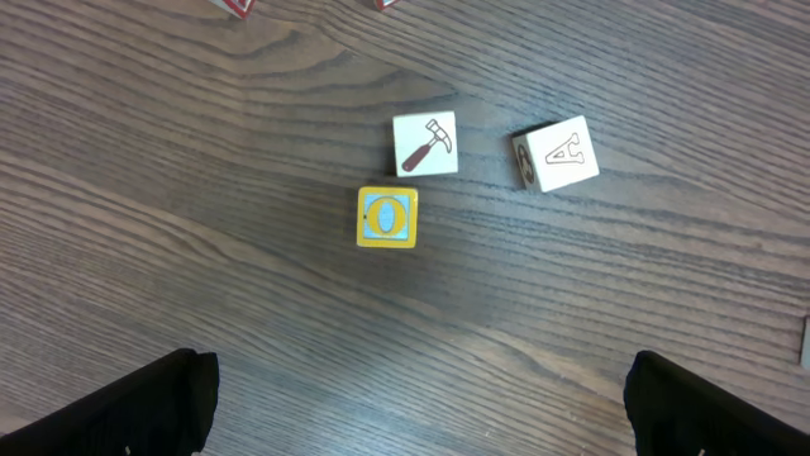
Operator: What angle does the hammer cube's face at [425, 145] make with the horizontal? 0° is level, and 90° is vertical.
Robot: 1°
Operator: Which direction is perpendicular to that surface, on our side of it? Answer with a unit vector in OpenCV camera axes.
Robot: (-0.03, 0.15, -0.99)
